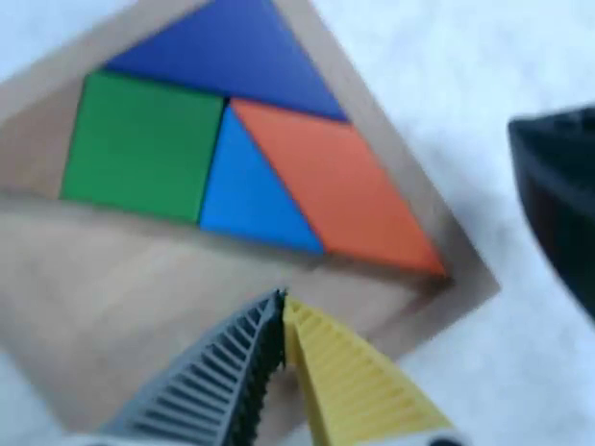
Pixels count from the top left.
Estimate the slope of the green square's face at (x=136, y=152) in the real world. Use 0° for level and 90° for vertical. 3 deg
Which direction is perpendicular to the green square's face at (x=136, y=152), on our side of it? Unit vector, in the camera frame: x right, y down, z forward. (0.00, -0.02, -1.00)
